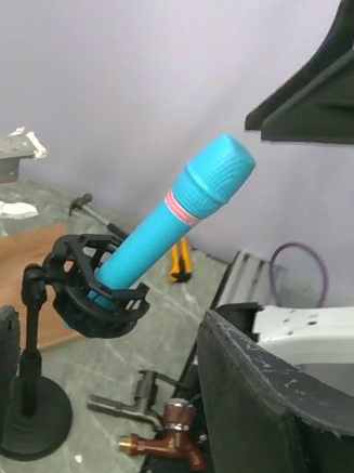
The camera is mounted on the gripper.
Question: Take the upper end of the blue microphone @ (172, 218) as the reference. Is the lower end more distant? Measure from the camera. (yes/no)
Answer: yes

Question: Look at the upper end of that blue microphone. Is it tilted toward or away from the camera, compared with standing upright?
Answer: away from the camera

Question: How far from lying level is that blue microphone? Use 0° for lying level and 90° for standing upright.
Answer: 60°

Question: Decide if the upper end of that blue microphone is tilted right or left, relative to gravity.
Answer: right

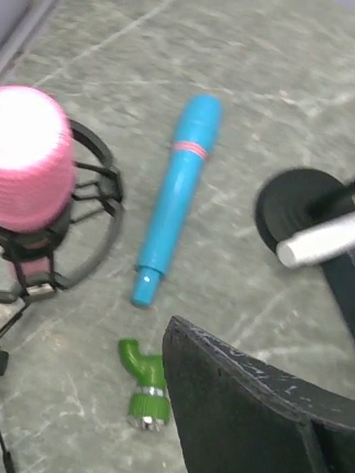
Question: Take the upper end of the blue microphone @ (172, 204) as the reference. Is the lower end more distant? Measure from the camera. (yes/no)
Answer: no

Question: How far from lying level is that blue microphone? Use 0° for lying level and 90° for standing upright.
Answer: 3°

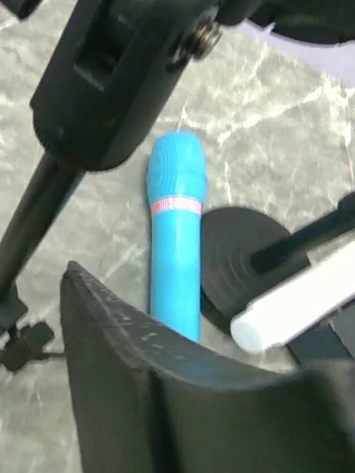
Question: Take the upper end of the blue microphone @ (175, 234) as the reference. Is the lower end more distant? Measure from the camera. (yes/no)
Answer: no

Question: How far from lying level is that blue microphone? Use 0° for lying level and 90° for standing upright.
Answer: 5°

